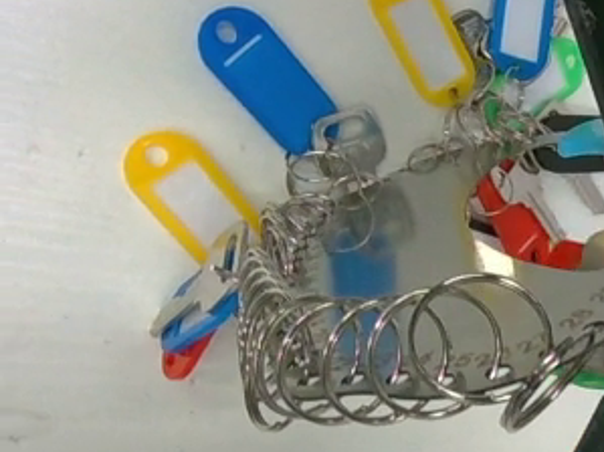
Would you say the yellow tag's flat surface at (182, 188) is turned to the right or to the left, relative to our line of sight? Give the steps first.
Normal (right, down, forward): x=0.28, y=0.14, z=-0.95
Result: to the right

